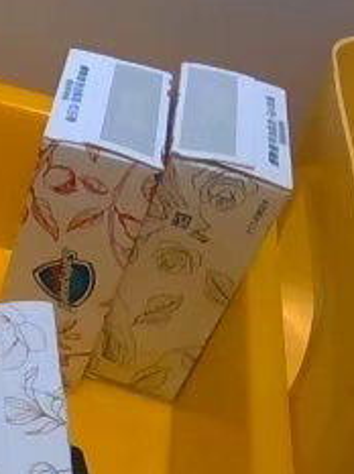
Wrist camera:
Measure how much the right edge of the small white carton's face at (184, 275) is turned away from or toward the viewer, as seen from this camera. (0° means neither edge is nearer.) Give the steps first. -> Normal (right, down, forward): (-0.05, 0.60, -0.80)
Result: toward by 3°
